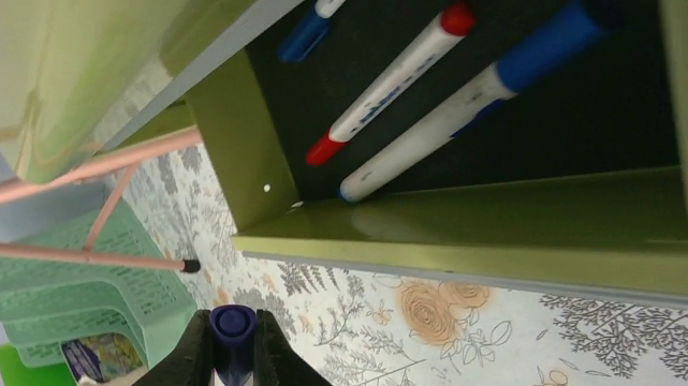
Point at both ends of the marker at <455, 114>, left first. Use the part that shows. <341, 197> and <610, 2>
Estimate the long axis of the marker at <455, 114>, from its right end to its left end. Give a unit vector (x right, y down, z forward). (-0.49, 0.36, 0.79)
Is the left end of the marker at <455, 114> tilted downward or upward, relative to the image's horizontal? down
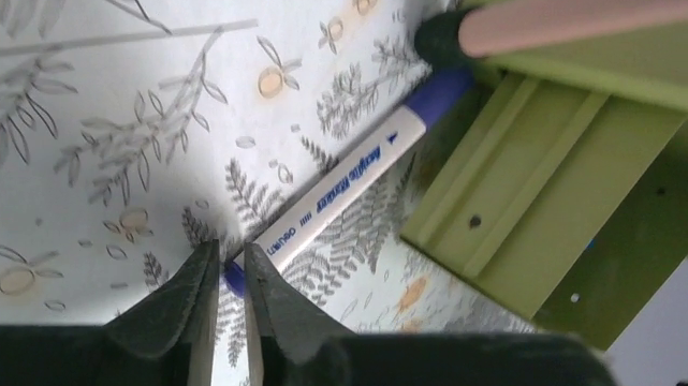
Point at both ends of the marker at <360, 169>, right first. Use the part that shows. <466, 69> and <266, 257>
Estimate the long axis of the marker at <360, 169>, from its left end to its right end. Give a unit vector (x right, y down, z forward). (0.70, -0.67, 0.25)
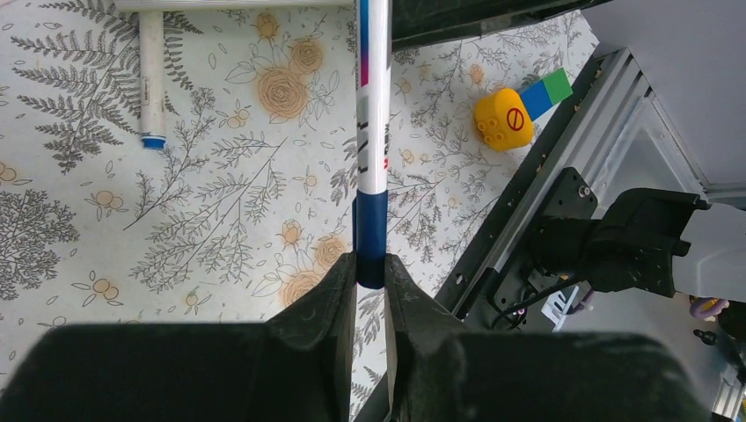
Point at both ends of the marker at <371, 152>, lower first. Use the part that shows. <370, 288> and <373, 0>
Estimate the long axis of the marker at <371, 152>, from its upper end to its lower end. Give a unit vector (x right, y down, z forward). (-0.01, 0.91, 0.42)
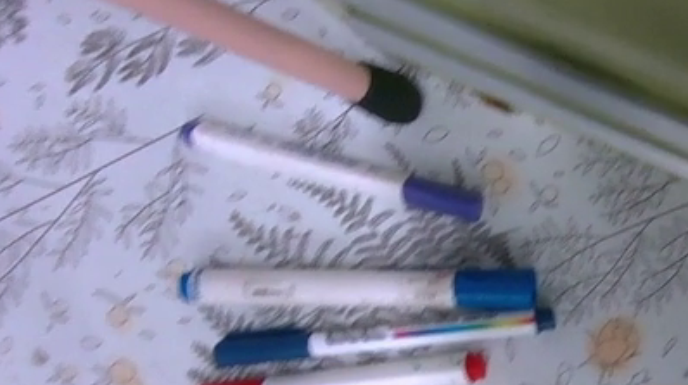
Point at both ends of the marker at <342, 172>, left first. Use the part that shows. <180, 131> and <483, 207>
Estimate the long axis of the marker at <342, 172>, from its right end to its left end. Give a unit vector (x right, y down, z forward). (-0.88, -0.20, 0.42)
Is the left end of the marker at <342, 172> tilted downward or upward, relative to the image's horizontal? up
